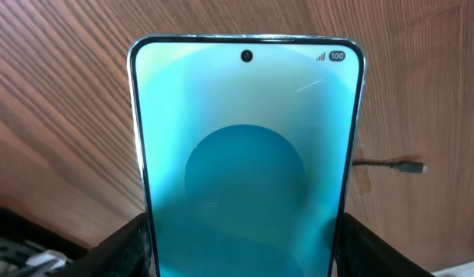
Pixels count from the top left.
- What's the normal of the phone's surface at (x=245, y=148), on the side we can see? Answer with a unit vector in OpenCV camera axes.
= [-0.06, 0.29, -0.95]
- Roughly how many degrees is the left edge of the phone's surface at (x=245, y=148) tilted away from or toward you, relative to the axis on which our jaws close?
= 1 degree away from me
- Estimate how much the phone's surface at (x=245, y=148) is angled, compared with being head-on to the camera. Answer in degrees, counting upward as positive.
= -20
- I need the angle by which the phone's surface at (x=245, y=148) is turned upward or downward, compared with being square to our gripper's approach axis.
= 9 degrees upward
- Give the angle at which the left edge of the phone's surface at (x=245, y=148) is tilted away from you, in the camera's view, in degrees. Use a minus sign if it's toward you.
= 2
